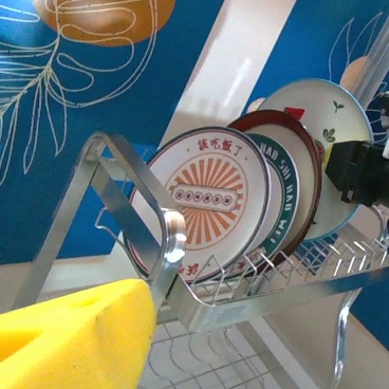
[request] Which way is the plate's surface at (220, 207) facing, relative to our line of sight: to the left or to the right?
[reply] to the left
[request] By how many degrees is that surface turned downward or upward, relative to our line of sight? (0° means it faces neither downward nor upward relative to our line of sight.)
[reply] 20 degrees upward
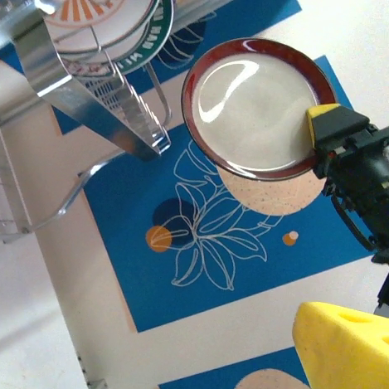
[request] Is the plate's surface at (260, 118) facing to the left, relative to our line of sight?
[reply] nope
